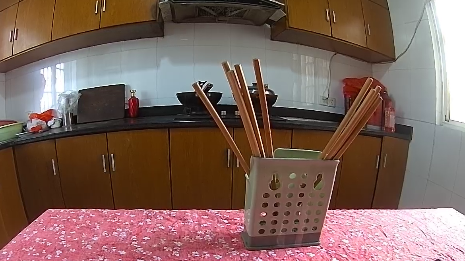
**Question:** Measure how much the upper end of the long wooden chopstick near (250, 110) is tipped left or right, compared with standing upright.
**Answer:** 18 deg left

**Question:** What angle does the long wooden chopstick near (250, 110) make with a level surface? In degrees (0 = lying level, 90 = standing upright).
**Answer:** 60 deg

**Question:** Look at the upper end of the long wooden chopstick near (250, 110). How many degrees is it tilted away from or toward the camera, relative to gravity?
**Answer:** 25 deg toward

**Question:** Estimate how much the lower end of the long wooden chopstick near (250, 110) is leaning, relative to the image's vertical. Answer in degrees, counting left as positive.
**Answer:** -17

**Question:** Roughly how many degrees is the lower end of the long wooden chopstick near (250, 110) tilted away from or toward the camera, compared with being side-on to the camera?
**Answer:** 26 deg away

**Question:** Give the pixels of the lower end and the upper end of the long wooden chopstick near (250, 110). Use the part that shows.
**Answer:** (263, 156) and (235, 64)

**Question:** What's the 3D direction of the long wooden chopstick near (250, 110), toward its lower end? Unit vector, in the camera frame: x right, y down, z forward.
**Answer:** [0.28, 0.84, 0.47]

